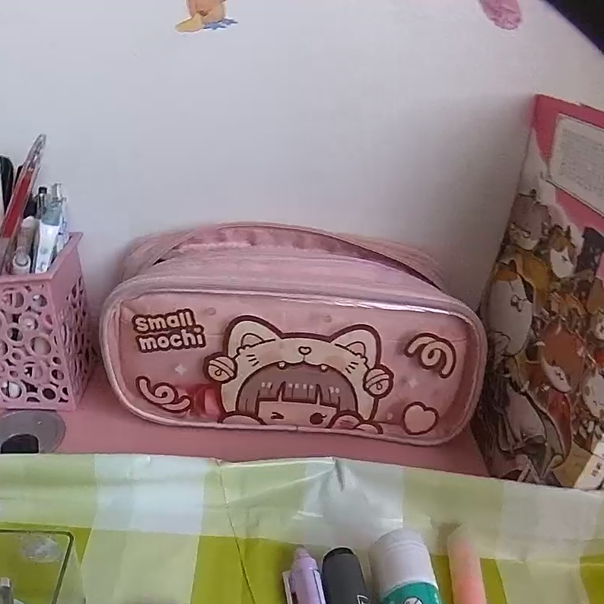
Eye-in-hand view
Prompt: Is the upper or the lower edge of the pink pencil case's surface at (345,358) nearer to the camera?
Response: upper

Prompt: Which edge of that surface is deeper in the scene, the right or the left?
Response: right

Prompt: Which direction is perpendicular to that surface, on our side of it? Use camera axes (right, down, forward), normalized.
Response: x=0.18, y=0.37, z=-0.91

